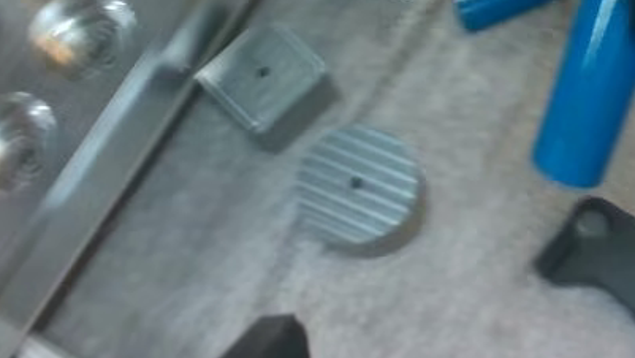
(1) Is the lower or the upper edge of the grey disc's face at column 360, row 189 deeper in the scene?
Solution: The upper edge
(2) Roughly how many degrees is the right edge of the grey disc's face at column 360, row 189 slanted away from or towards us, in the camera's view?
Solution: Towards us by 13°
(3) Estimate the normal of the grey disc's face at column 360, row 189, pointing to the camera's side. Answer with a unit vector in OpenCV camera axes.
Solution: (-0.26, -0.24, -0.93)
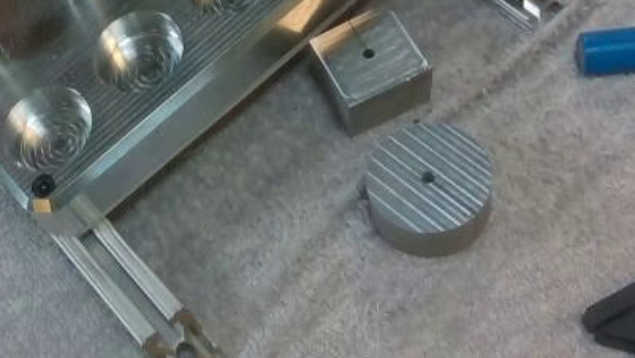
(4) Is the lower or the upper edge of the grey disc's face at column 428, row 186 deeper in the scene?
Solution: The upper edge
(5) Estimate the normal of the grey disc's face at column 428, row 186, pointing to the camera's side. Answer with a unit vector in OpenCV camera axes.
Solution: (-0.13, -0.37, -0.92)
